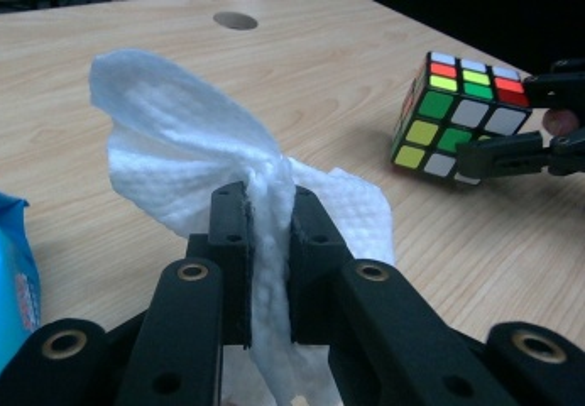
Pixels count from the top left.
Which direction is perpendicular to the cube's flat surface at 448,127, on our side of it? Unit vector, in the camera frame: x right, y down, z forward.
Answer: (-0.26, 0.64, -0.73)
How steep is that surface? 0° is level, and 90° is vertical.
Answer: 90°
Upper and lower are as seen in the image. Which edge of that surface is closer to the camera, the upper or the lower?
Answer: The upper edge
